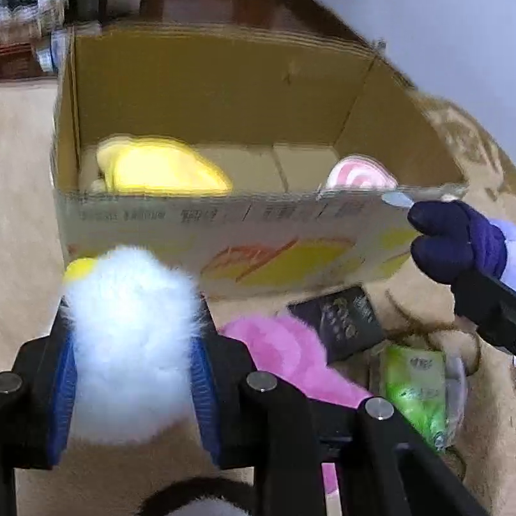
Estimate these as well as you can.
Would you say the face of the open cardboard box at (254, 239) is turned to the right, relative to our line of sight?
yes

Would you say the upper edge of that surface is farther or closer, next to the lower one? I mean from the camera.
closer

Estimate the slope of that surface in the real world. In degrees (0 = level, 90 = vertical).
90°

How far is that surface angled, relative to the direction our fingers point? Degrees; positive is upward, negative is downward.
-37

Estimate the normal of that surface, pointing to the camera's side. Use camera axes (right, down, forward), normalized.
x=0.24, y=0.86, z=-0.45

